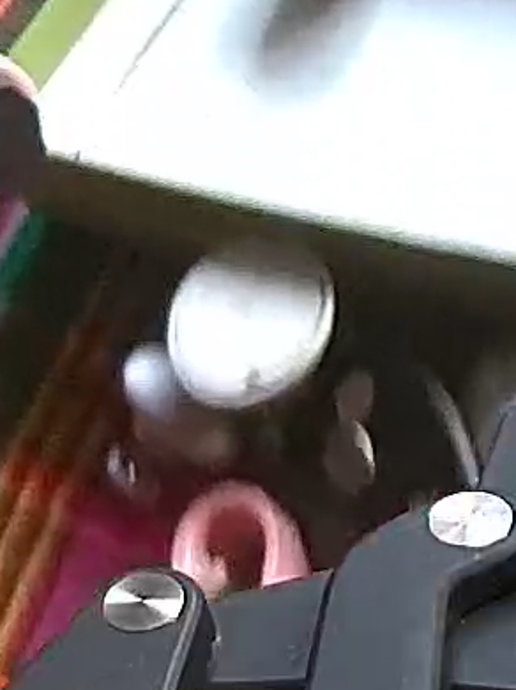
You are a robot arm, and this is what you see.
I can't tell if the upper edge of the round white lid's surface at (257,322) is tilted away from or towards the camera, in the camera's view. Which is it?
Away from the camera
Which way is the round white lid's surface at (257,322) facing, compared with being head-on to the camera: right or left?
Left
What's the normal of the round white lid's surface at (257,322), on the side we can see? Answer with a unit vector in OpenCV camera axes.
[-0.48, -0.47, -0.75]
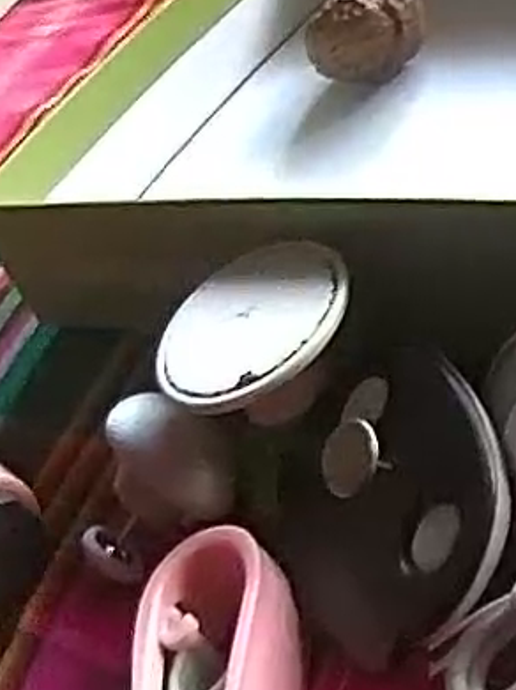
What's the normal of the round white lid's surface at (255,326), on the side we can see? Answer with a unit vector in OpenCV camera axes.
[-0.47, -0.67, -0.57]
